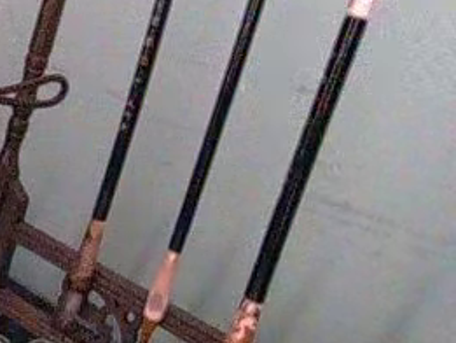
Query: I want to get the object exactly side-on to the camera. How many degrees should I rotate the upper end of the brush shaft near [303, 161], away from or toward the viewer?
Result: turn it away from the viewer by 12 degrees
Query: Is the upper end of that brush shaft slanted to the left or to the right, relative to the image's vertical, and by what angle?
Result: to the right by 20 degrees
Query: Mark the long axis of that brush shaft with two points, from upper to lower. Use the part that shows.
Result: [355, 18] and [252, 300]
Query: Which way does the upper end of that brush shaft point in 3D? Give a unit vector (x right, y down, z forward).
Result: [0.31, -0.92, -0.24]
